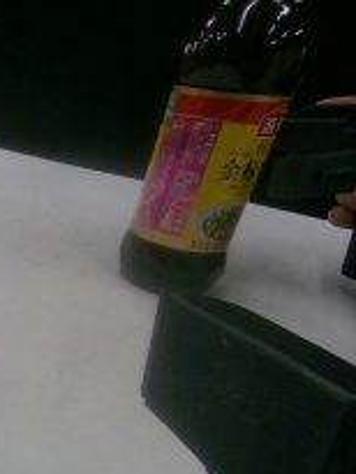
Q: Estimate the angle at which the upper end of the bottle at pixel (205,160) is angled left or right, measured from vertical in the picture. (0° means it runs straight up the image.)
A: right by 20 degrees
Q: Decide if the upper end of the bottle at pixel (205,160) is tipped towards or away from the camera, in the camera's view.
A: towards the camera
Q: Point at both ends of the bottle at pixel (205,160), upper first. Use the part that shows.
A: (264,1) and (157,291)
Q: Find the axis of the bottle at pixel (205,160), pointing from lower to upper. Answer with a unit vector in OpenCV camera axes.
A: [0.27, -0.90, -0.33]
